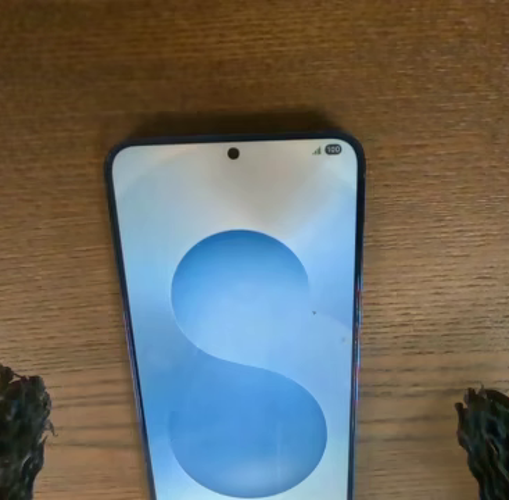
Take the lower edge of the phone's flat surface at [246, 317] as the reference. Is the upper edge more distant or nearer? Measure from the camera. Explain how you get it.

Normal (right, down, forward): (-0.01, 0.29, -0.96)
Result: Nearer.

